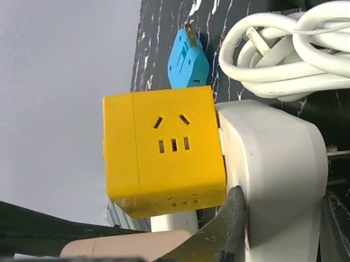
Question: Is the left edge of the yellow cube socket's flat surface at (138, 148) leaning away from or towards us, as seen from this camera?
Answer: Away.

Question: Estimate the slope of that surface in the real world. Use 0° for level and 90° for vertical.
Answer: 65 deg.

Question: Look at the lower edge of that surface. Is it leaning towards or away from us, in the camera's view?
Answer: Towards.

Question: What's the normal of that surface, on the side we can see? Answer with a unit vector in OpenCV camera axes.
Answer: [-0.11, -0.45, -0.89]

